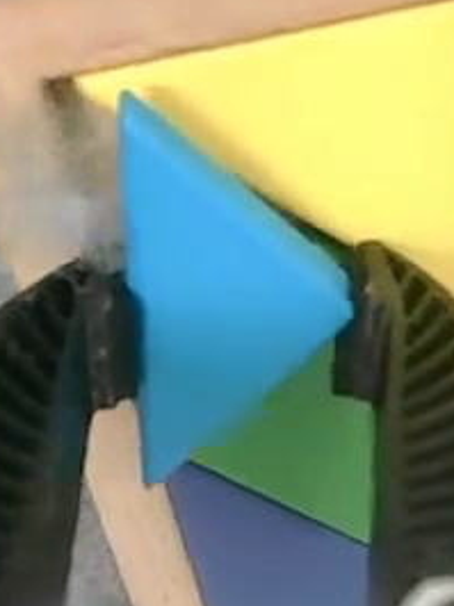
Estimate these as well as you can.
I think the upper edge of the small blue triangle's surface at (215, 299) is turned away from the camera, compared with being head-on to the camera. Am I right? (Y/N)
N
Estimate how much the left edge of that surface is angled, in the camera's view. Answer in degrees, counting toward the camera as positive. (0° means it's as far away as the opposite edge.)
-11
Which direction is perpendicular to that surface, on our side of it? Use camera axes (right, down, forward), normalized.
(-0.15, 0.51, -0.84)
